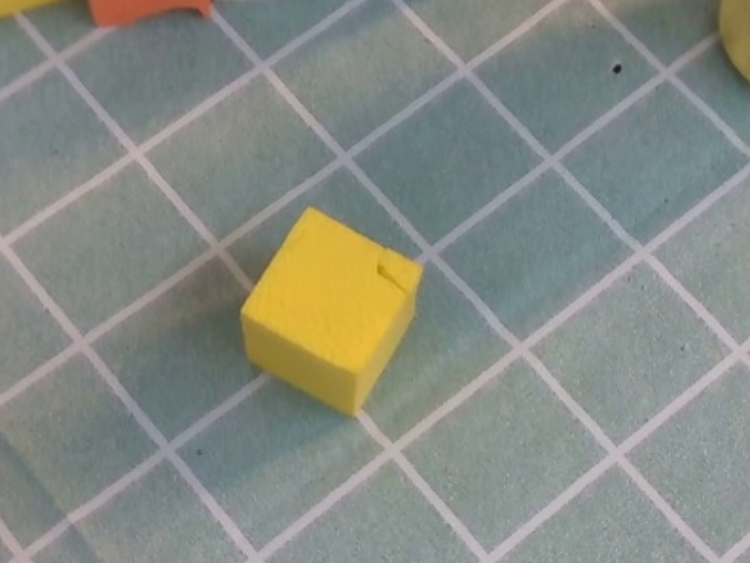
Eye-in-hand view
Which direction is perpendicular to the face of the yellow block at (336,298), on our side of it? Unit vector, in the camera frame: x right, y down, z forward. (0.03, -0.40, -0.92)
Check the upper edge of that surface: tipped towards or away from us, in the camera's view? away
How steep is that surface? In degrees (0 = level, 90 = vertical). 3°
